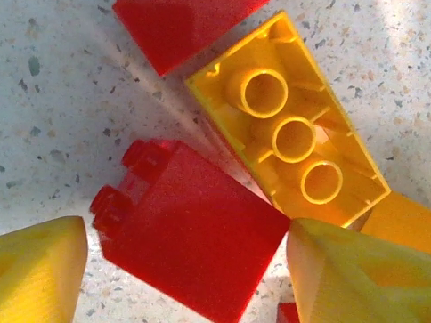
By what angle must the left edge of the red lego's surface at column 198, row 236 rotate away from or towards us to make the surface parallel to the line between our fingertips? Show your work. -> Normal (right, down, forward): (0.33, 0.14, -0.93)
Line between the fingertips: (1.00, 0.00, 0.08)
Result: Turn it away from us by 15 deg.
